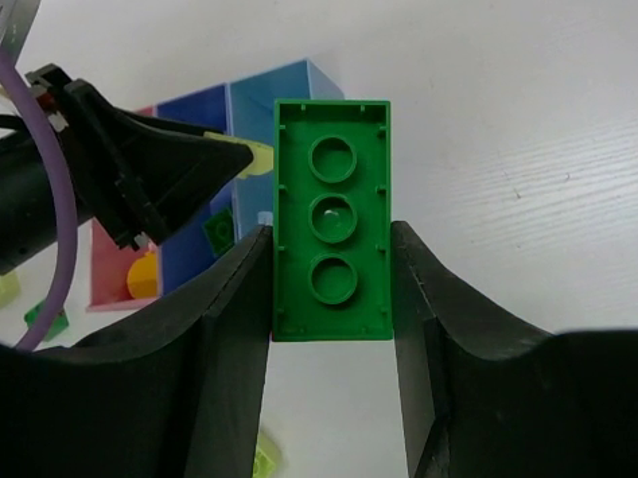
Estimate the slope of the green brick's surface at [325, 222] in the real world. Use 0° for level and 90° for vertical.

26°

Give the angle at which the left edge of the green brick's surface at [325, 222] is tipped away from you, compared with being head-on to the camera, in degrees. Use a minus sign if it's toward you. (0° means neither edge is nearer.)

-1

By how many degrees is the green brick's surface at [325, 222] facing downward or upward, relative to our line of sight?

Up by 5°

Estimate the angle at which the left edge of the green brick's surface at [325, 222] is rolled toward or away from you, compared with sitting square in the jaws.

Toward by 4°

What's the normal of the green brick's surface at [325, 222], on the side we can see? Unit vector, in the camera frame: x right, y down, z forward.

x=0.00, y=-0.06, z=-1.00

